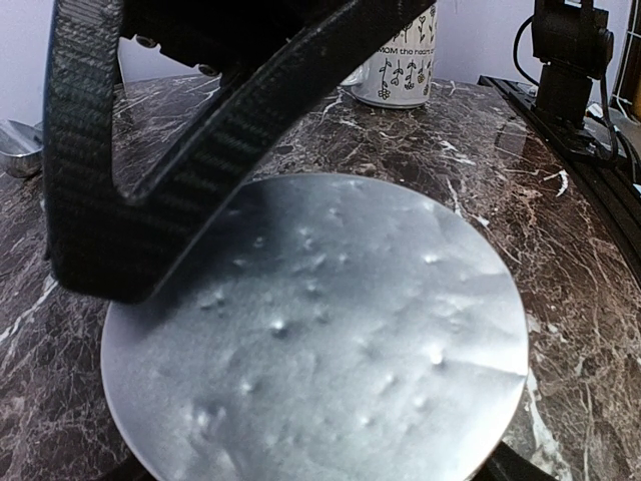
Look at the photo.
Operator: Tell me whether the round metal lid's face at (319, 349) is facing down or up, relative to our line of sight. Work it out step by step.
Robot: Normal (right, down, forward): (-0.03, -0.72, -0.69)
Result: Up.
